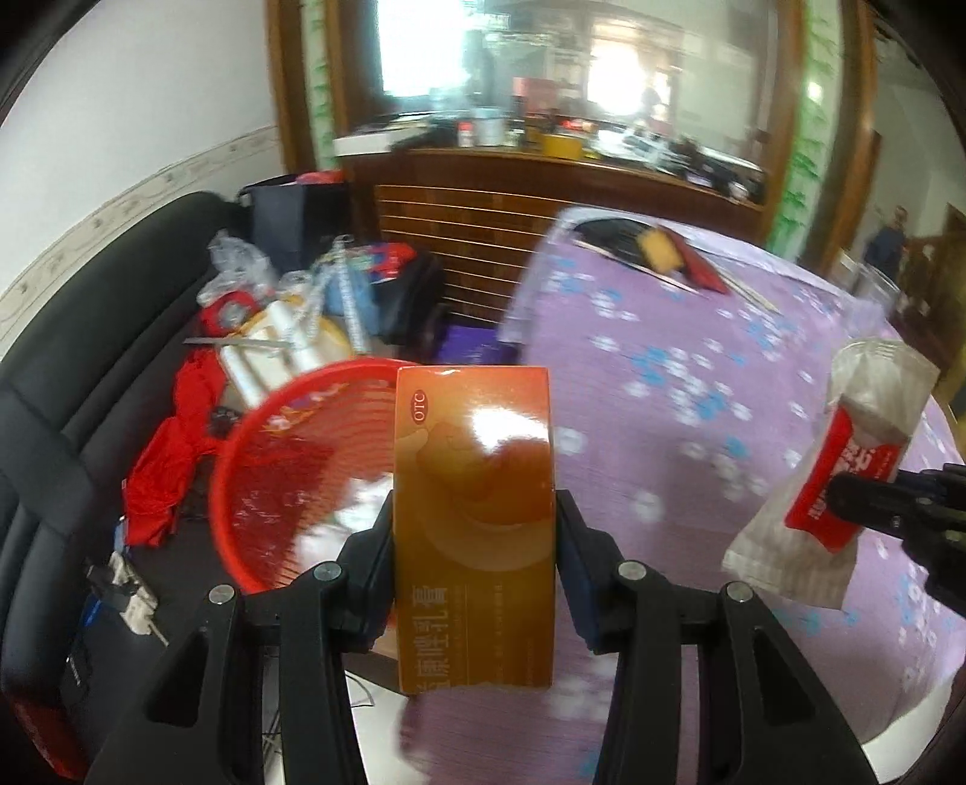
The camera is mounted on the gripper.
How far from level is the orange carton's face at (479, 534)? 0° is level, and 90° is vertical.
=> 23°.
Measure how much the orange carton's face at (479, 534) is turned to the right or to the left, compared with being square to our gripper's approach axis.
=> 2° right.
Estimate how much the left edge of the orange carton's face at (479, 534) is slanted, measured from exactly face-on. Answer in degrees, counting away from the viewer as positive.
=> -3
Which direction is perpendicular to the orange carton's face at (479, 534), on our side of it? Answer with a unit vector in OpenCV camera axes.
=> [0.06, -0.33, -0.94]
